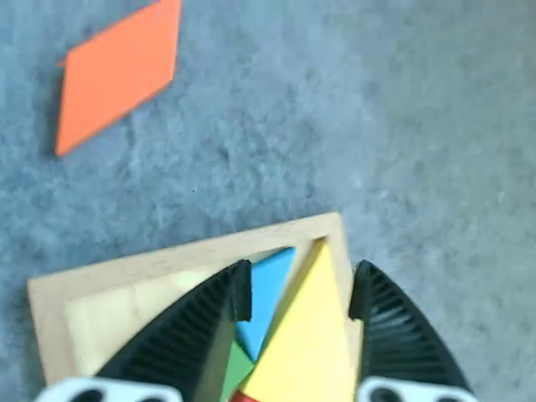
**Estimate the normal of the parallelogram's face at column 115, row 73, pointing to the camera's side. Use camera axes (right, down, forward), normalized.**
x=0.39, y=0.02, z=-0.92

